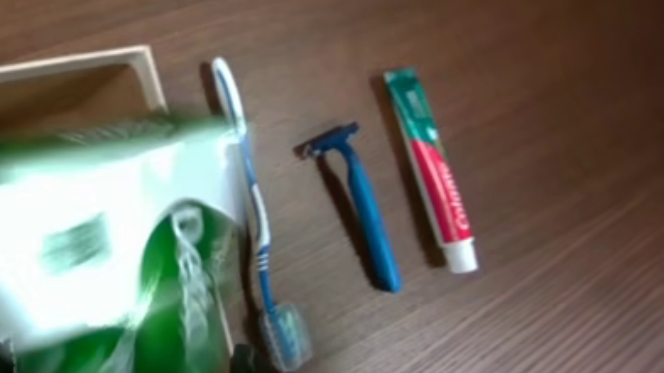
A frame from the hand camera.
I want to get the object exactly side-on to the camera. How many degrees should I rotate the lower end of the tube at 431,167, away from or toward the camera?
turn it toward the camera by 3°
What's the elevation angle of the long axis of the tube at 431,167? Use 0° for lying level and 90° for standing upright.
4°
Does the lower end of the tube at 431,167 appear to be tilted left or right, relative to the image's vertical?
right
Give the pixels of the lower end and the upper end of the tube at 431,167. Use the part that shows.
466,272 and 398,67
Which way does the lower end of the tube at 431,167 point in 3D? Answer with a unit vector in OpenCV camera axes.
x=0.28, y=0.96, z=0.04
